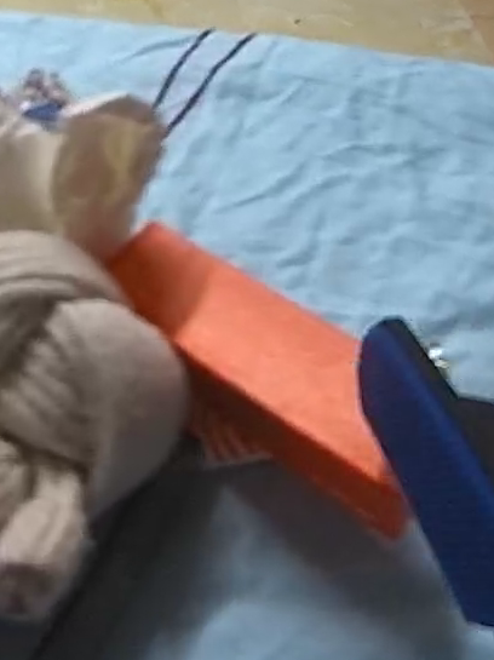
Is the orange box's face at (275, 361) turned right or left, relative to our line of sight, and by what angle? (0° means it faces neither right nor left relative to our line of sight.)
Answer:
left by 4°
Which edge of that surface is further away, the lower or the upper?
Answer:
upper
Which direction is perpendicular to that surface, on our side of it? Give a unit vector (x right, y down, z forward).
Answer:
(-0.09, -0.59, -0.80)
